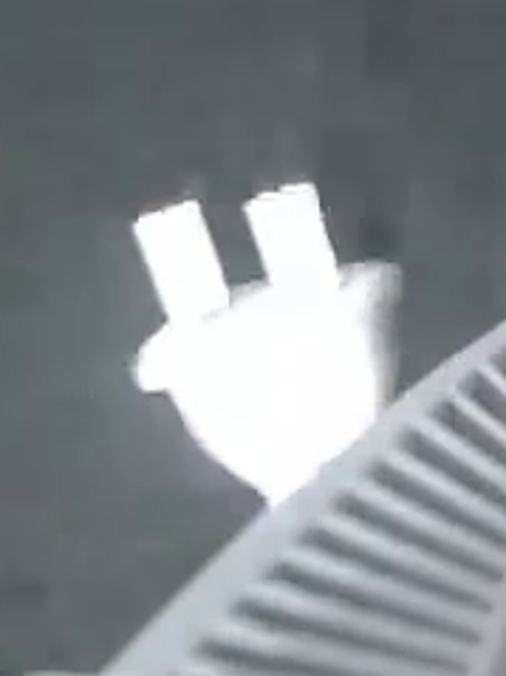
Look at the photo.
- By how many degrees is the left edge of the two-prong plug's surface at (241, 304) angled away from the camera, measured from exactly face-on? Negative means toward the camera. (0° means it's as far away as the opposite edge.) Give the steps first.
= Normal (right, down, forward): x=-0.45, y=0.29, z=-0.84
Result: 29
